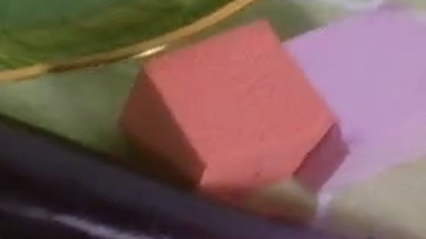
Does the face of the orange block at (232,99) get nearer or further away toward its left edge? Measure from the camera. nearer
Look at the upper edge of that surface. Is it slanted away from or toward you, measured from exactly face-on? away from me
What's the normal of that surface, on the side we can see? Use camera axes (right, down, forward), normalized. (0.25, -0.46, -0.85)
